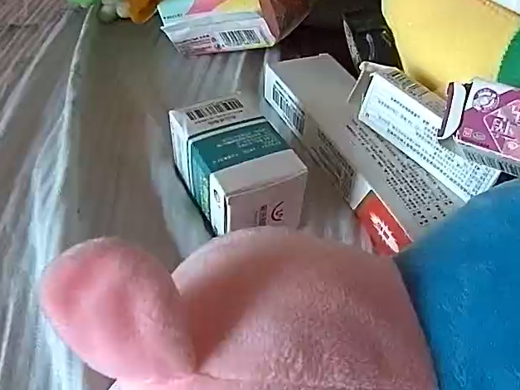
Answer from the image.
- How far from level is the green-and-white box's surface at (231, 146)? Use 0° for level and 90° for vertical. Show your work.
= Normal (right, down, forward): [0.06, -0.67, -0.74]
Up: [0.02, -0.69, -0.73]
Result: 2 degrees.
